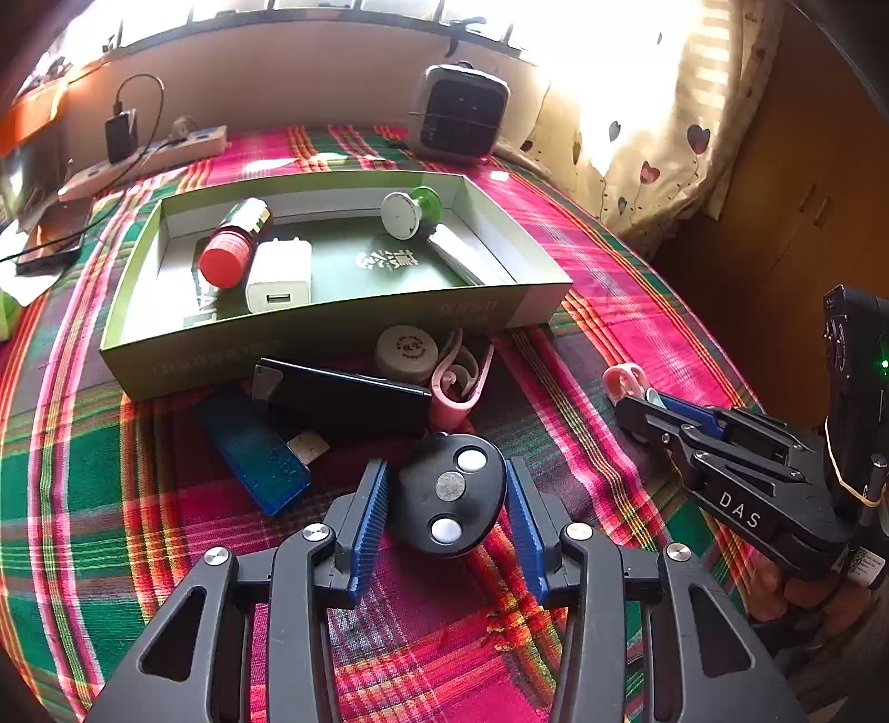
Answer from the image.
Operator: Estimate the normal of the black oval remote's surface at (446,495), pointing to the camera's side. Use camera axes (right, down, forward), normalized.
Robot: [-0.13, -0.48, -0.87]
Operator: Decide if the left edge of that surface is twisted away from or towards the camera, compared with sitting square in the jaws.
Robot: away from the camera
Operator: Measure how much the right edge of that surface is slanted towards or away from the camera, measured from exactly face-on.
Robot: towards the camera by 7 degrees
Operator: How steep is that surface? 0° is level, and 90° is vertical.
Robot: 25 degrees
